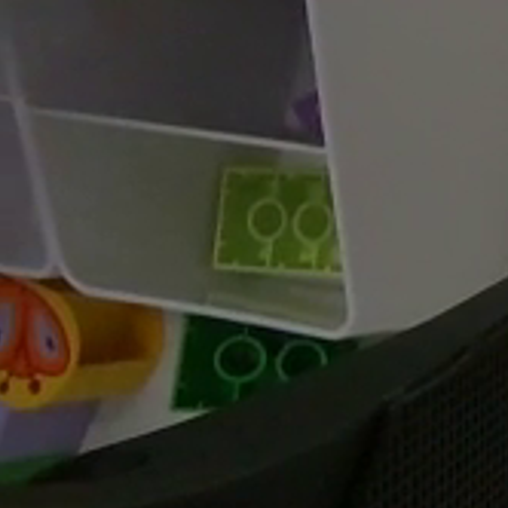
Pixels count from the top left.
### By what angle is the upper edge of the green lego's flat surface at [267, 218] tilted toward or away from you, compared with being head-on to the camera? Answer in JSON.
{"direction": "away", "degrees": 3}

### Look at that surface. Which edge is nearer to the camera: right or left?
right

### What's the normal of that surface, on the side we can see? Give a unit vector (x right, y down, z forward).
x=-0.64, y=-0.01, z=-0.77

